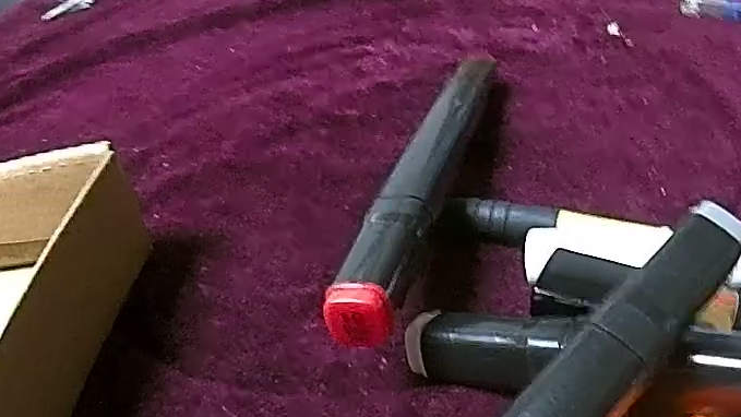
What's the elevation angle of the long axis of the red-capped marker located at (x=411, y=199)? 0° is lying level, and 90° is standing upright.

7°

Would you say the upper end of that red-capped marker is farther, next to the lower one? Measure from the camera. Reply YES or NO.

YES

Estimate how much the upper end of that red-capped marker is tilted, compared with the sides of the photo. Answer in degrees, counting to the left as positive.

-26

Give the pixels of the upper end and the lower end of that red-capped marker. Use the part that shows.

(x=485, y=57) and (x=344, y=345)

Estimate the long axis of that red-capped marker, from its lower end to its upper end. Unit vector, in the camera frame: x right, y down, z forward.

x=0.28, y=-0.51, z=0.81

